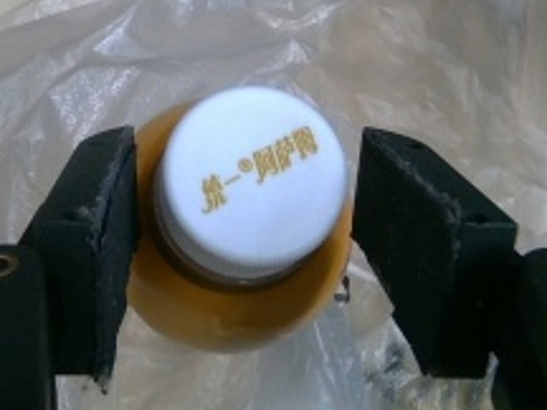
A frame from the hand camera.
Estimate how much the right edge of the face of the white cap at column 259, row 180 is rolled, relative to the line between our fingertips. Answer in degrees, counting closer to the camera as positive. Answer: -1
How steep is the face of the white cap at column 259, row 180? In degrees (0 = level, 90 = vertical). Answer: 5°.
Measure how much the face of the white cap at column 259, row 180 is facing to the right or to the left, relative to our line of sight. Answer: To the right by 8°.
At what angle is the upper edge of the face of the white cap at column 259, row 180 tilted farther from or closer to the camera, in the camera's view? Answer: Farther from the camera by 8°.
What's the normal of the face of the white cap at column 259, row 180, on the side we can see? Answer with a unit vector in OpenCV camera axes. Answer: [0.15, -0.09, -0.98]
